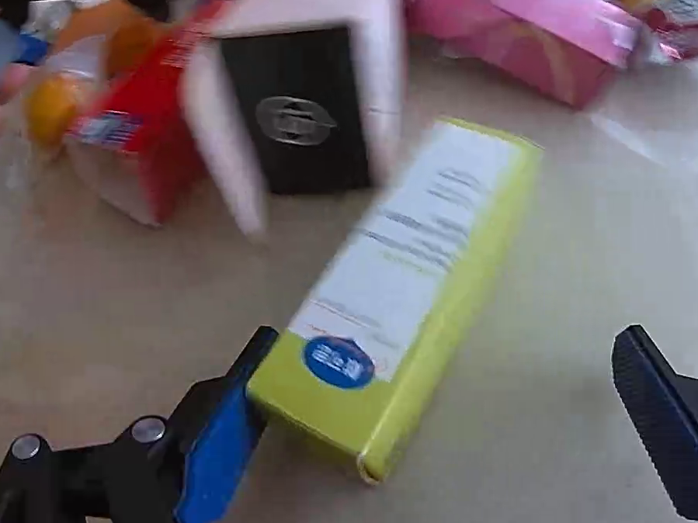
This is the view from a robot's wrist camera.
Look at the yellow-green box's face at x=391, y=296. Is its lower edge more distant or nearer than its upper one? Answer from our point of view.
Nearer.
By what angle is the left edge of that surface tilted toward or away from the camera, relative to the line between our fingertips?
1 deg toward.
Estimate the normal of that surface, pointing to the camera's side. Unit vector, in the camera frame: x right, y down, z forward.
[-0.15, -0.54, -0.82]
